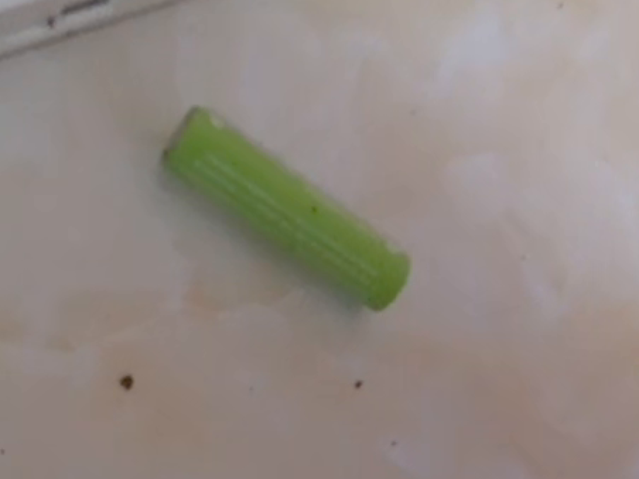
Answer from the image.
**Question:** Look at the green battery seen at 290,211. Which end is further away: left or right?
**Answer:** Right

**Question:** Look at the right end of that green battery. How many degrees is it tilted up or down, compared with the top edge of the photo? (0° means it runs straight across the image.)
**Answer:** Down by 36°

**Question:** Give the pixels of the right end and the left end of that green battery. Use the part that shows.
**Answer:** 401,290 and 177,129

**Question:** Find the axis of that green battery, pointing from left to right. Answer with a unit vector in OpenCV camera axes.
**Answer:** [0.80, 0.53, 0.28]

